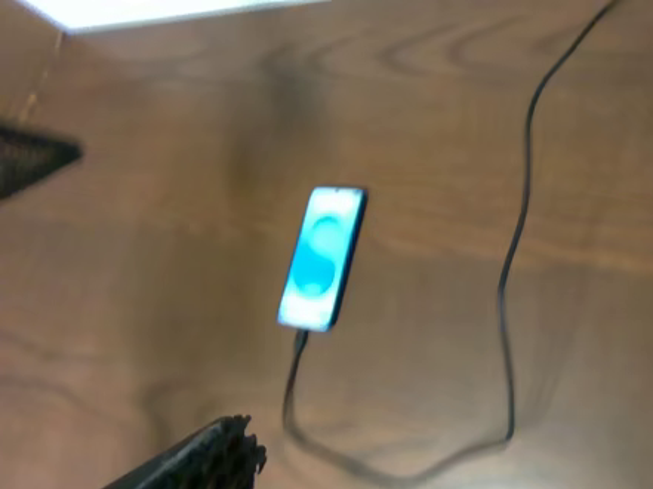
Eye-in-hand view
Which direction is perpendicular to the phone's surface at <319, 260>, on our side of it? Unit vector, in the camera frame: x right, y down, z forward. x=-0.60, y=-0.28, z=-0.75
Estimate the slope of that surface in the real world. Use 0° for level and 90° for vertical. 2°.
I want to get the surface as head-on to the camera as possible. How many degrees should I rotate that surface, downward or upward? Turn it down by 19°.
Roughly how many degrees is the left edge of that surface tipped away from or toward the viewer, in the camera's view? Away by 39°.
